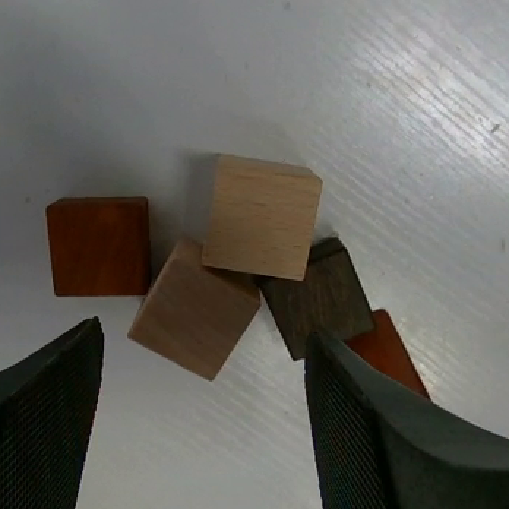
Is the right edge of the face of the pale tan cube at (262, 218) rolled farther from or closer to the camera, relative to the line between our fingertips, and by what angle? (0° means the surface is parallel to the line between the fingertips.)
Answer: 1 deg farther from the camera
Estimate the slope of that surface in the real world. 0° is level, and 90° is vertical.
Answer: 1 deg
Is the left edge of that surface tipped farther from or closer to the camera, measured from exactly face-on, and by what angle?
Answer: 4 deg closer to the camera
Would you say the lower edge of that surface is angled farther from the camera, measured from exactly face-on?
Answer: yes
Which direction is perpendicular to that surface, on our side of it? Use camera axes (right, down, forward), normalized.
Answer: x=0.05, y=0.26, z=-0.96
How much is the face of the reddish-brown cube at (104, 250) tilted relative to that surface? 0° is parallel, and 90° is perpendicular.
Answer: 2 deg
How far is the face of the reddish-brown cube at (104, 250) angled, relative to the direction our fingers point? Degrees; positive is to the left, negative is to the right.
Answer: 1
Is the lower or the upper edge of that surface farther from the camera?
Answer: the lower edge
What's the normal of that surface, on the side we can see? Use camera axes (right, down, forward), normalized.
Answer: x=0.03, y=0.24, z=-0.97
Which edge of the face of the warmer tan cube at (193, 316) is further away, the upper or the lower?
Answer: the lower edge
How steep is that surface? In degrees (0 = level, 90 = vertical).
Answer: 0 deg
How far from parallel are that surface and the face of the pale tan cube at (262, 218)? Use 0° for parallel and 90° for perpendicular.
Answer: 1 deg
